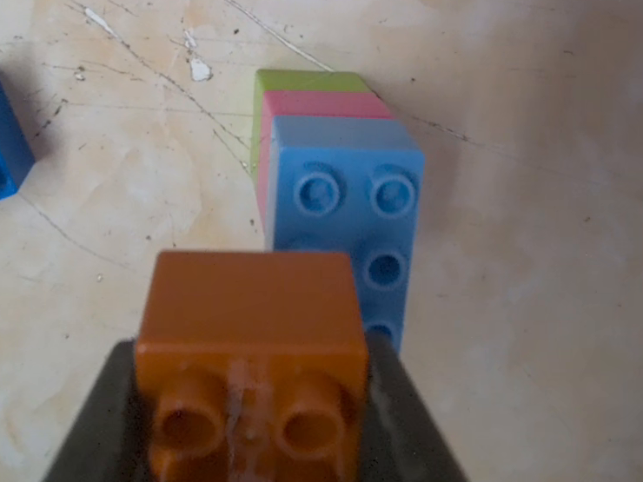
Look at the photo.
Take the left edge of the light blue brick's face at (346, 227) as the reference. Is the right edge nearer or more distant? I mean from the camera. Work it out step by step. Normal (right, down, forward): x=0.15, y=0.42, z=-0.89
Result: More distant.
